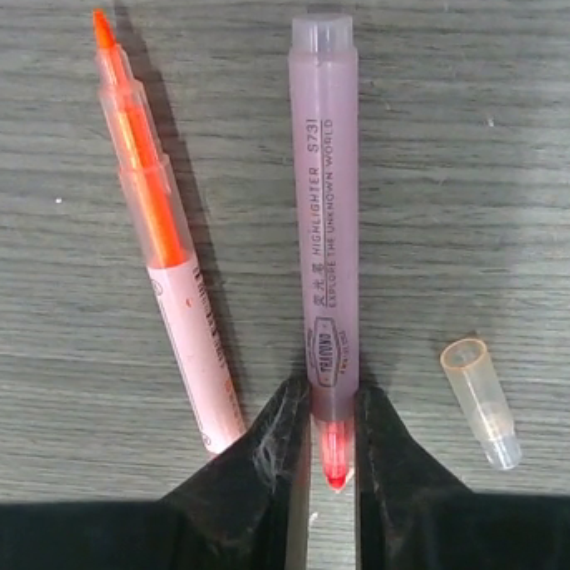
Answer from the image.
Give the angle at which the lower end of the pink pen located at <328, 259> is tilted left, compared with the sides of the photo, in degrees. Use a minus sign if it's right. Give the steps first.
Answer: Ends: lower <334, 489>; upper <323, 15>
Result: -1
